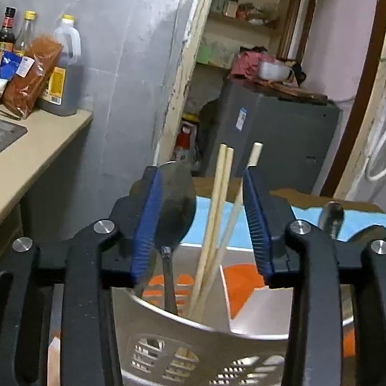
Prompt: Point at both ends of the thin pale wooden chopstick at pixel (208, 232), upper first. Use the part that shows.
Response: (224, 144) and (190, 317)

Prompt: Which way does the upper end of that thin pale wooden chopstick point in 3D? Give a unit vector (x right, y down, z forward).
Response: (0.19, -0.97, 0.12)

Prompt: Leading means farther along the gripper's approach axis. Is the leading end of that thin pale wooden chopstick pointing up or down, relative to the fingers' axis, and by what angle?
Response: Up by 49 degrees.

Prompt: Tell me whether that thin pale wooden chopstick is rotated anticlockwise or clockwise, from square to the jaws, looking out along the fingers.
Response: Clockwise.

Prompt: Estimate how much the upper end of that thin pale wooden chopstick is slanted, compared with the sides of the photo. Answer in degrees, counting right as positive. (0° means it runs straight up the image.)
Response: 11

